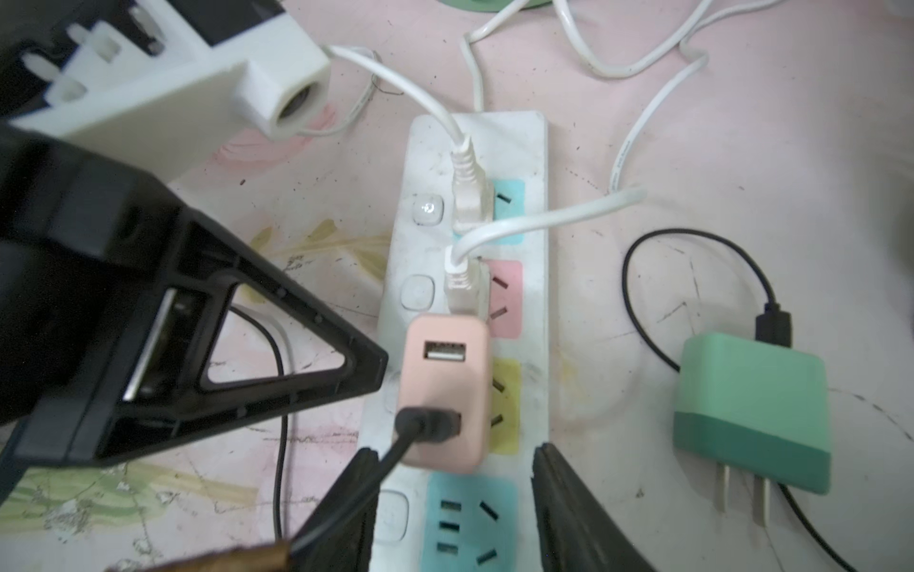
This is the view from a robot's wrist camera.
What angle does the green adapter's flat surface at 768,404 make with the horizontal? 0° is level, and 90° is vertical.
2 deg
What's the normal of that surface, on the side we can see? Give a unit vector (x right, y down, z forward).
[-0.15, -0.32, -0.94]
